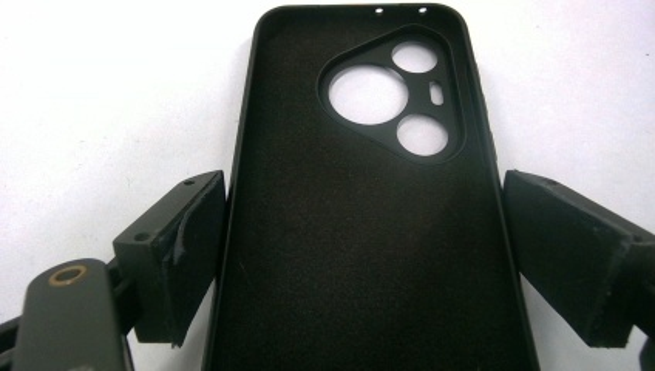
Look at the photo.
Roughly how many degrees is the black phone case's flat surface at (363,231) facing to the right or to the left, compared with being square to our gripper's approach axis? 1 deg left
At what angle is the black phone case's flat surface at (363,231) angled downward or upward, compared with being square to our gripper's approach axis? 44 deg up
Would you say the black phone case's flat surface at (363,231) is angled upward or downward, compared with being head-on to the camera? up
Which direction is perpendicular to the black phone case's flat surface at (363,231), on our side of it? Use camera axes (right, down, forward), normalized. (-0.01, -0.45, -0.89)
